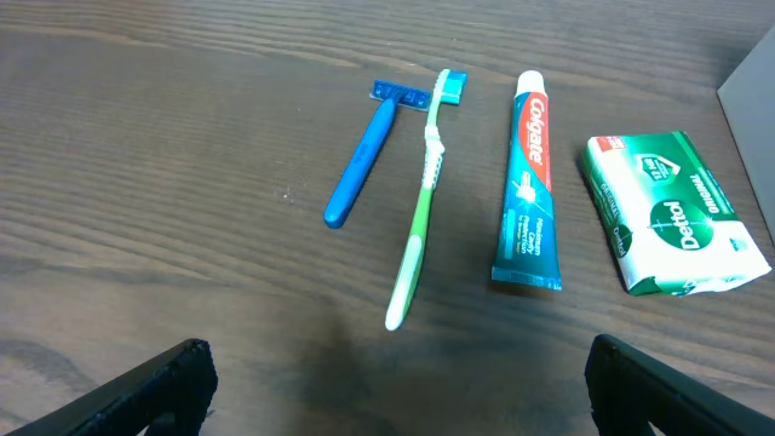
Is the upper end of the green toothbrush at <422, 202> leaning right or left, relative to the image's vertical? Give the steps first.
Ends: upper <445, 68>; lower <400, 332>
Result: Right

